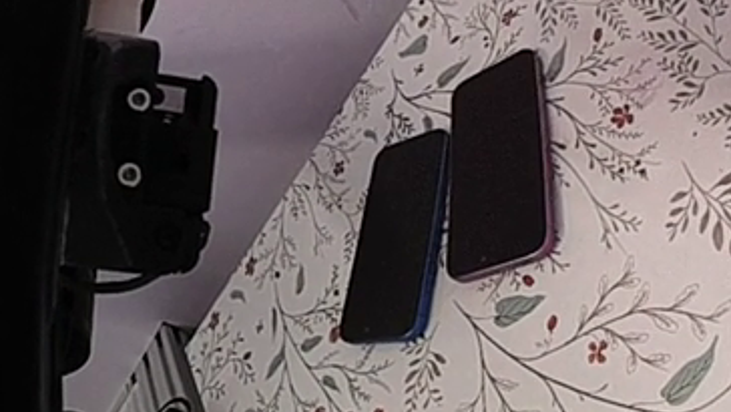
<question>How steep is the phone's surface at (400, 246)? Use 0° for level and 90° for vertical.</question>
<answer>0°</answer>
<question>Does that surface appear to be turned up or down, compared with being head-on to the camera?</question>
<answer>Up</answer>
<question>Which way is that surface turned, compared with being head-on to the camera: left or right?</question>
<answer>Left</answer>
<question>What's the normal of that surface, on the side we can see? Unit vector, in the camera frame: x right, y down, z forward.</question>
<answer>[-0.72, -0.40, -0.57]</answer>
